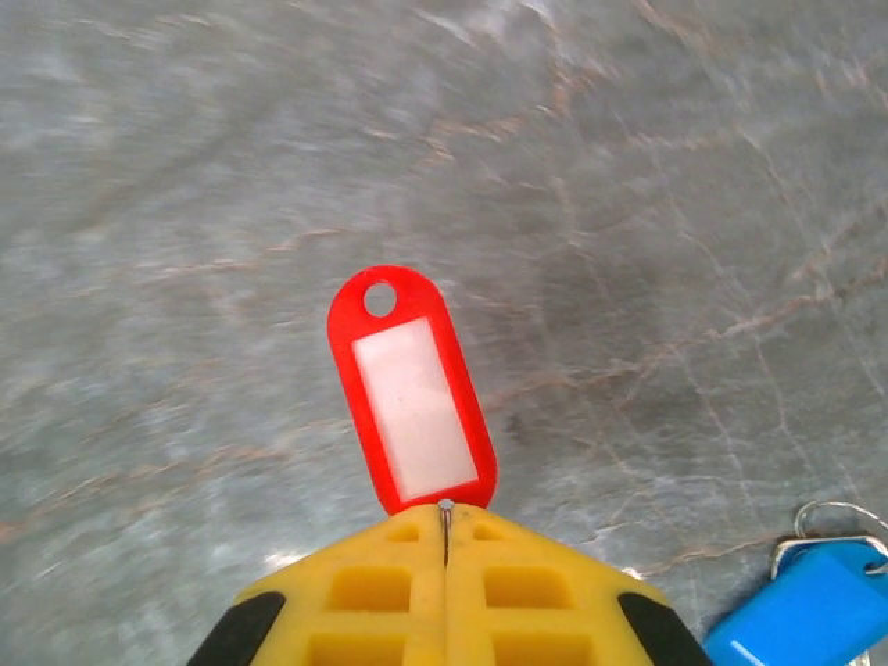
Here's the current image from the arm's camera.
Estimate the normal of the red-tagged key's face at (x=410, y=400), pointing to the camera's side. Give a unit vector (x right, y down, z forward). x=-0.04, y=-0.07, z=-1.00
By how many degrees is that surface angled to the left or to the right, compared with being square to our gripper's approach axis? Left by 2°.
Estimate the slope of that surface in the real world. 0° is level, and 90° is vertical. 15°.
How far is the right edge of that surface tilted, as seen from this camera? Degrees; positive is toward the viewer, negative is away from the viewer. 6
